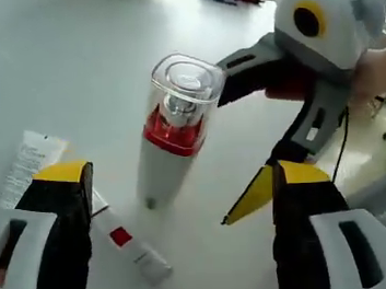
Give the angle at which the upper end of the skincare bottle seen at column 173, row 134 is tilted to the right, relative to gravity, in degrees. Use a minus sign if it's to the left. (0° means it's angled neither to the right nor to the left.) 2
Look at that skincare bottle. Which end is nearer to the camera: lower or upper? The upper end
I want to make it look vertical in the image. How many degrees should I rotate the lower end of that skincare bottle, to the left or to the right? Turn it 17° to the right
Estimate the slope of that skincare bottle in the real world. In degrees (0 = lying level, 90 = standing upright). 82°
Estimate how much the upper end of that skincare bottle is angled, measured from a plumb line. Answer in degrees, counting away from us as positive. 8
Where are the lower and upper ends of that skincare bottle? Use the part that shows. column 150, row 208 and column 196, row 58
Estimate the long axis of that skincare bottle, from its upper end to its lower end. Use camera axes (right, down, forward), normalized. x=-0.26, y=0.70, z=0.67
